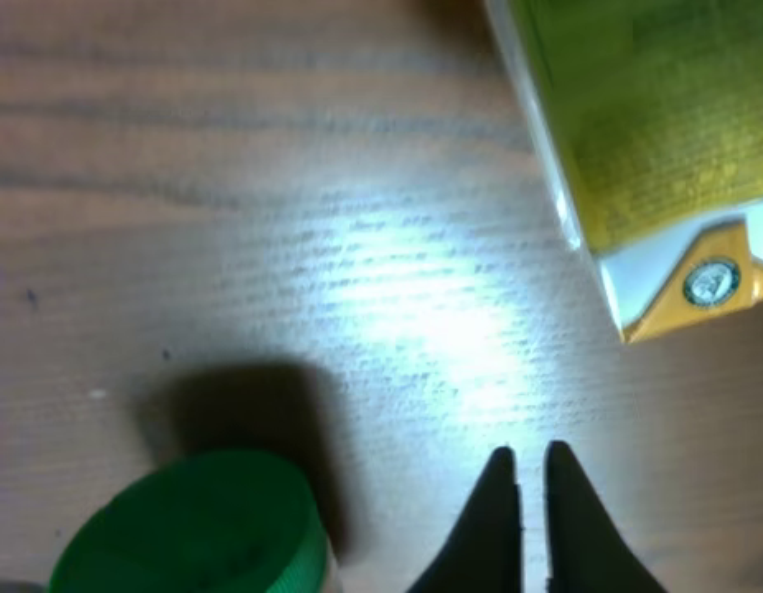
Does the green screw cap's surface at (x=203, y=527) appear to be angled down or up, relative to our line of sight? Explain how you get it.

Normal (right, down, forward): [-0.11, -0.84, -0.54]
Result: up

